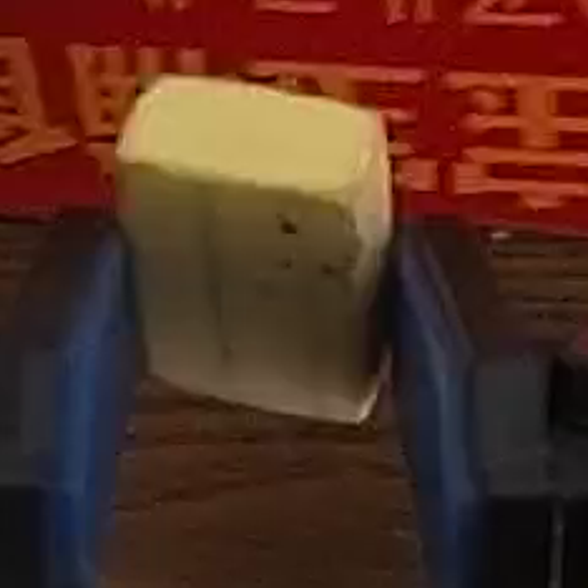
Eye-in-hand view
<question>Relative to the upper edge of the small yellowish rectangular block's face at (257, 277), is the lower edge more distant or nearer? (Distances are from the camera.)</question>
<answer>more distant</answer>
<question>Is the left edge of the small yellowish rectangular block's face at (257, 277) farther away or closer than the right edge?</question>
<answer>farther away</answer>
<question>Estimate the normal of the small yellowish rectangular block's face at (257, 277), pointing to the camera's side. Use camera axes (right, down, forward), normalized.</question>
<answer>x=-0.31, y=0.59, z=-0.75</answer>
